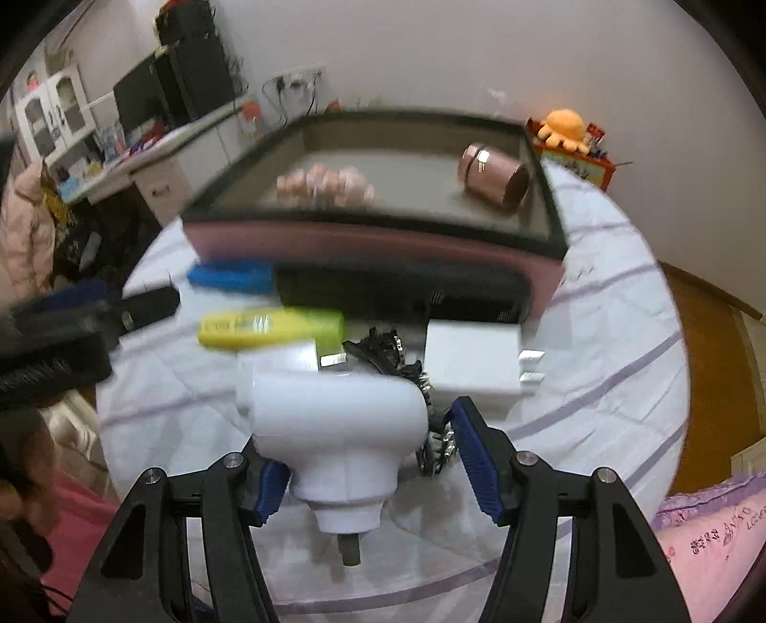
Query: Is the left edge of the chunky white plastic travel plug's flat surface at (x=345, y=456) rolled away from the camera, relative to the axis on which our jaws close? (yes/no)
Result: no
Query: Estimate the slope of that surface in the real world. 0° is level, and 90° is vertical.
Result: 37°
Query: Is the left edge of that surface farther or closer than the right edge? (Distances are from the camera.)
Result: closer
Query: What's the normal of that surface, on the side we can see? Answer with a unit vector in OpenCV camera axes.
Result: (0.32, -0.14, -0.94)
